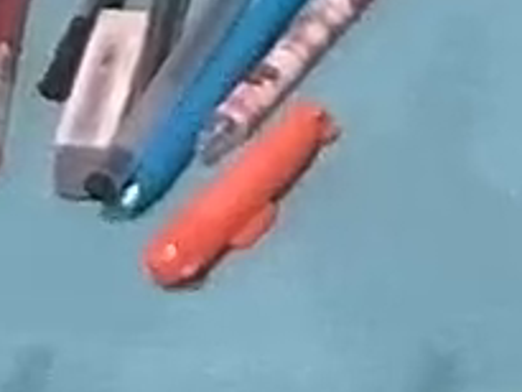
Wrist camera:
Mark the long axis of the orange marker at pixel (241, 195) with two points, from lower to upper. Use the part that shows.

(158, 281) and (324, 107)

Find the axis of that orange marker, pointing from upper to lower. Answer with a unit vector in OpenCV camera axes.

[-0.61, 0.69, -0.40]

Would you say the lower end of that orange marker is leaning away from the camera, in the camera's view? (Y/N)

N

